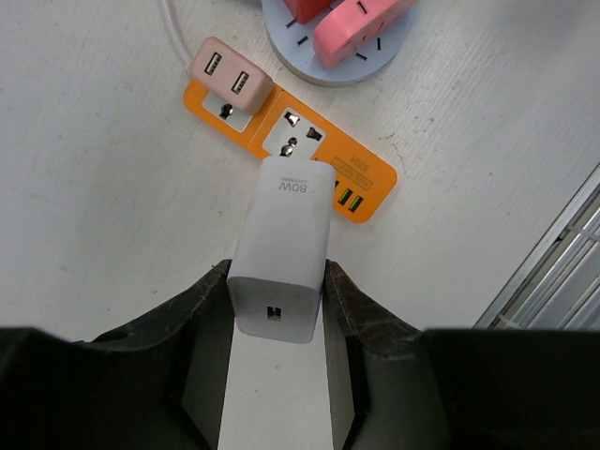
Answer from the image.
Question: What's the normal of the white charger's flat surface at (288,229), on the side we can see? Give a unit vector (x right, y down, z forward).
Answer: (0.05, -0.57, -0.82)

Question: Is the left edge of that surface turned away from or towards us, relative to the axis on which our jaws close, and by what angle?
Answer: 3 degrees towards

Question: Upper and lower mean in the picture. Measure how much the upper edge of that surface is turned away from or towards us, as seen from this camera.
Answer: 34 degrees away

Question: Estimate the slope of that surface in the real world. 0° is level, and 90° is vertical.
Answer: 51 degrees

